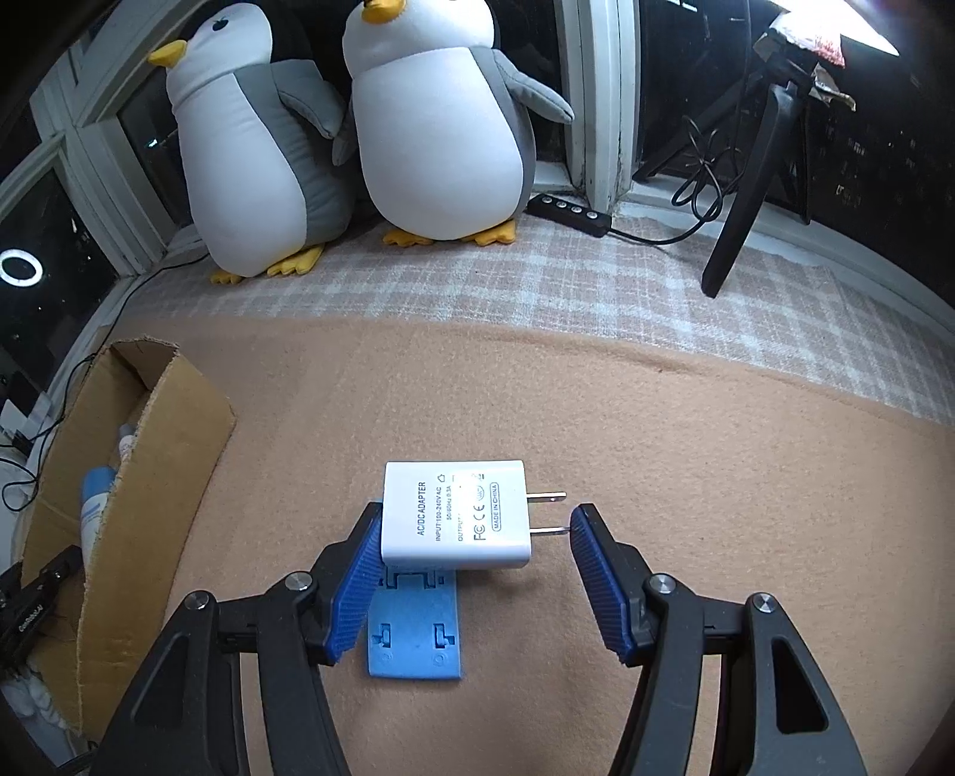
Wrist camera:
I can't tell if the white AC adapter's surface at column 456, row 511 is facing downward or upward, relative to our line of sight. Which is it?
Upward
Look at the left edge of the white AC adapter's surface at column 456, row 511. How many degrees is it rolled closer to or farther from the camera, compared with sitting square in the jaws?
Closer to the camera by 2 deg
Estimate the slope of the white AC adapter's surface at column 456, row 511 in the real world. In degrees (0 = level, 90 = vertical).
10 deg
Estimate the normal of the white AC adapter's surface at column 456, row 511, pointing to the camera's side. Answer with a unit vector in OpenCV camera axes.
[0.03, -0.64, -0.77]
